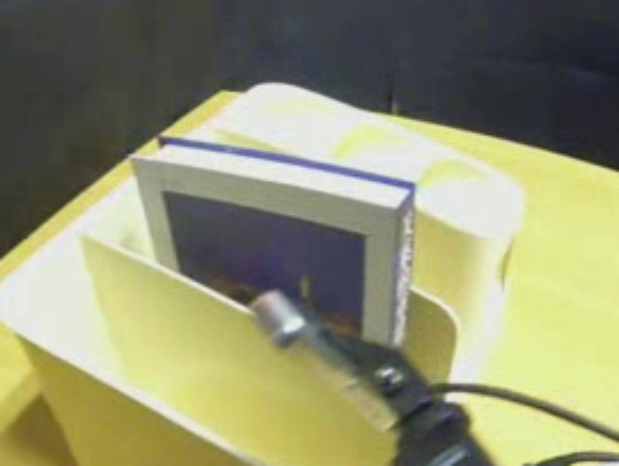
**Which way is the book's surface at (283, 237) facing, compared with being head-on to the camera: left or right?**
Left.

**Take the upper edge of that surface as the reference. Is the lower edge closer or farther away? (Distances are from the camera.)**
Farther away.

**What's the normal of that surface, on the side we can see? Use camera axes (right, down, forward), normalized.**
x=-0.46, y=0.45, z=-0.76

